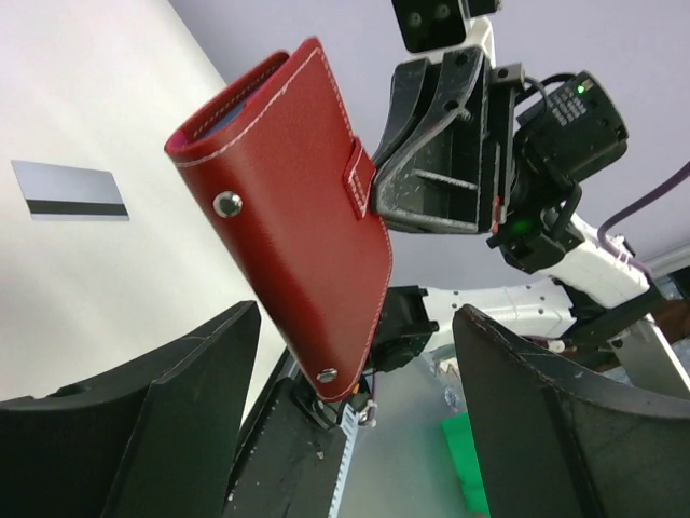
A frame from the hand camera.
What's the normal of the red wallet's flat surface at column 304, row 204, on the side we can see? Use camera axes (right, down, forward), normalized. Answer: (0.90, -0.04, -0.43)
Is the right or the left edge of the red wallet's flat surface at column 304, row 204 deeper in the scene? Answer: right
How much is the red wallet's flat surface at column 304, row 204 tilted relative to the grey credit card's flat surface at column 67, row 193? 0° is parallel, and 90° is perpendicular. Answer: 24 degrees
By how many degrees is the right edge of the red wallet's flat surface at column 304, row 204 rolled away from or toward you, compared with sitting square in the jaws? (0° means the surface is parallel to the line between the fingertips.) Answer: away by 67 degrees
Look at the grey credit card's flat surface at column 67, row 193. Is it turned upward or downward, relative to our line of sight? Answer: up
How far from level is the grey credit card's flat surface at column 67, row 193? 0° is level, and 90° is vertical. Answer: 0 degrees
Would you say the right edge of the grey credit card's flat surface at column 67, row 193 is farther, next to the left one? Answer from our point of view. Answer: yes
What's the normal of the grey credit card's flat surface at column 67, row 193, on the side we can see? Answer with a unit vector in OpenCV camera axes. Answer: (0.80, -0.44, -0.41)
